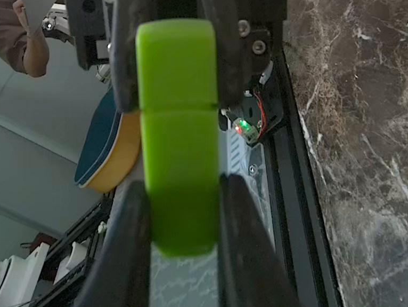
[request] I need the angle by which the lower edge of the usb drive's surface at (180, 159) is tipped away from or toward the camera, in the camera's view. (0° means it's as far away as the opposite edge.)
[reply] 31° away.
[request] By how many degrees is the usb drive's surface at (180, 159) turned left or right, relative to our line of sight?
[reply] 1° right.
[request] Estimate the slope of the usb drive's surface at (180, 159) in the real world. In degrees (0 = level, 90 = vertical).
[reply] 81°.
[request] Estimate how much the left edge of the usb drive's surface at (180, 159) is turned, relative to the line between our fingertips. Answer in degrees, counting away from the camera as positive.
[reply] -2
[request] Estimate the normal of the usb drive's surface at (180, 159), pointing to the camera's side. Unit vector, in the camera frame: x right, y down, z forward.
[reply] x=0.07, y=0.50, z=-0.87
